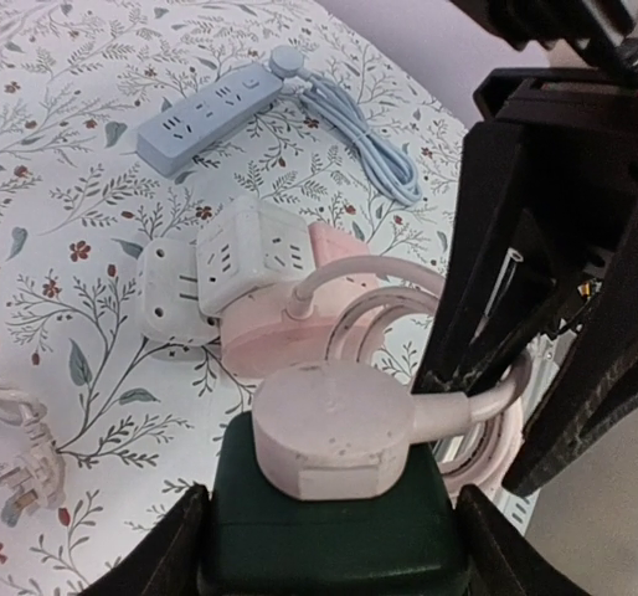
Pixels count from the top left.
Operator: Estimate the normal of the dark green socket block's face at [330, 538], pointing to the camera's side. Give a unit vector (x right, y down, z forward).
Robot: (0.02, -0.82, -0.57)
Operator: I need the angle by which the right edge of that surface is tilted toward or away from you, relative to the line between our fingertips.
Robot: 2° away from me.
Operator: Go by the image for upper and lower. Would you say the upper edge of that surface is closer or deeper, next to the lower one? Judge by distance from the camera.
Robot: Deeper.
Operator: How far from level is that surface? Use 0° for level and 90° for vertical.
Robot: 36°.
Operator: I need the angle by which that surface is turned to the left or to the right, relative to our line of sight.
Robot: 2° to the right.
